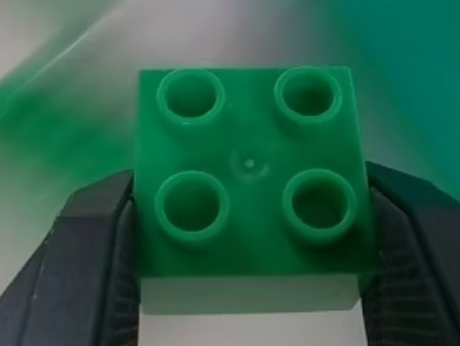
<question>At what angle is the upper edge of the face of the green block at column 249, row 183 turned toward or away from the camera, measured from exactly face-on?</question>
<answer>23° away</answer>
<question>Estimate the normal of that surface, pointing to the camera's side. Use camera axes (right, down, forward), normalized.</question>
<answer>x=-0.03, y=-0.41, z=-0.91</answer>
